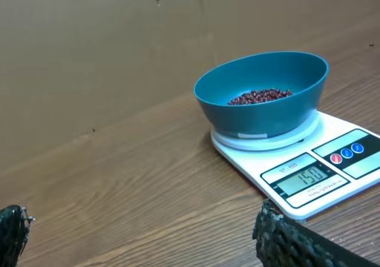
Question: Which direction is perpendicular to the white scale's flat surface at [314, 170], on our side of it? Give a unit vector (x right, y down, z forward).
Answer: x=-0.19, y=-0.77, z=-0.61

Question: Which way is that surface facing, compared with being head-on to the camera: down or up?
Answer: up

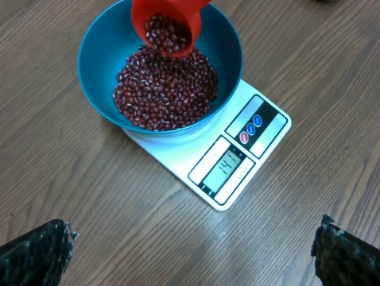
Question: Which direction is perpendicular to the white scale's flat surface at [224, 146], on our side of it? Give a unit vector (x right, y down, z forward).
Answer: x=0.06, y=-0.22, z=-0.97

